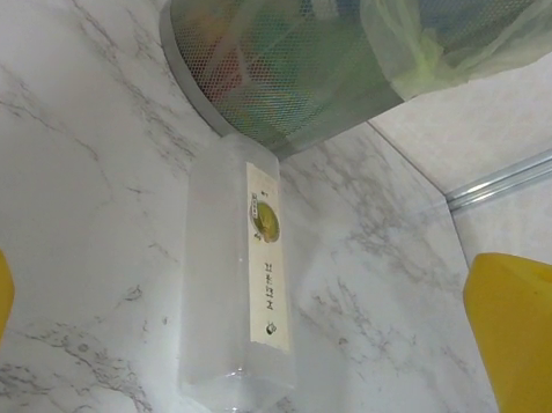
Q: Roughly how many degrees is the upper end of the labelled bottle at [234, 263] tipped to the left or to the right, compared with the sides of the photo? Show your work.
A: Ends: upper [230, 134]; lower [240, 412]
Result: left by 2°
